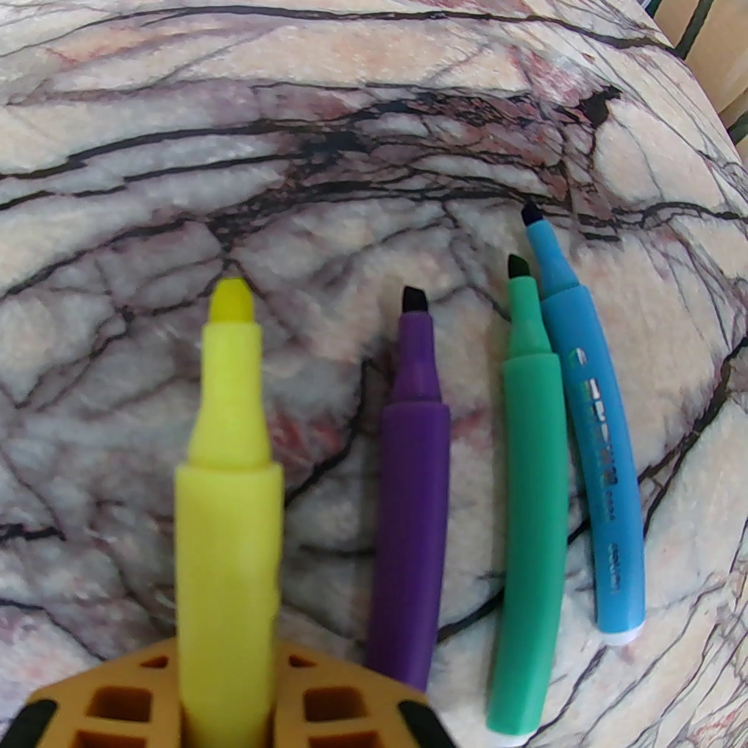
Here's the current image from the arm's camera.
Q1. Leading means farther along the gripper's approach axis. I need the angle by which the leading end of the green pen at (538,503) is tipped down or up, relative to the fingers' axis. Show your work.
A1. Ends: upper (515,255); lower (504,743)
Axis, lower to upper (right, down, forward): [-0.05, -0.98, 0.19]
Fingers: [-0.25, -0.45, 0.85]
Result: 52° up.

